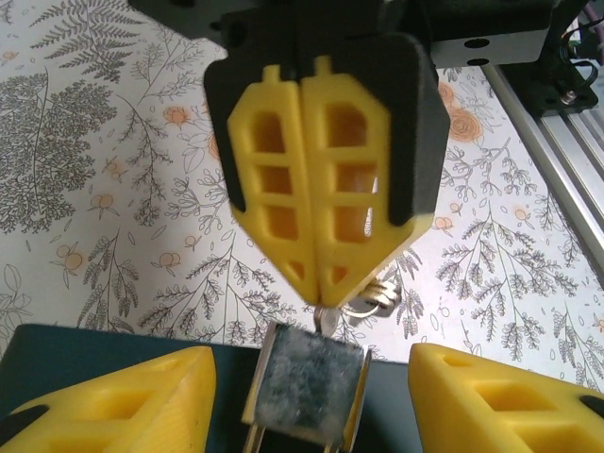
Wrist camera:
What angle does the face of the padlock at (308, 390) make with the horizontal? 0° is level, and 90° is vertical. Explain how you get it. Normal (right, down, forward): (0.08, -0.36, -0.93)
Up: (0.08, -0.45, -0.89)
Result: 6 degrees
